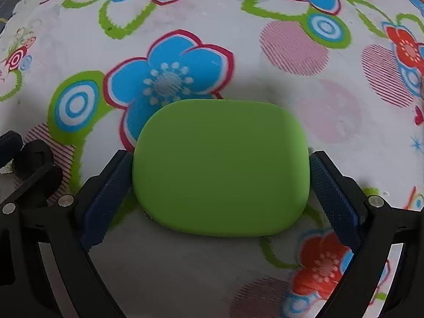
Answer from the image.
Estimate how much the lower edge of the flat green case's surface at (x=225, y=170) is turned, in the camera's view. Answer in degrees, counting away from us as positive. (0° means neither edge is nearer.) -12
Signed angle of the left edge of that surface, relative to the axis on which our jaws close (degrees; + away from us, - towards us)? 0
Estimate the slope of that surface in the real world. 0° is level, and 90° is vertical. 1°
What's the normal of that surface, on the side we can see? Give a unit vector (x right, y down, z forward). [-0.03, -0.25, -0.97]
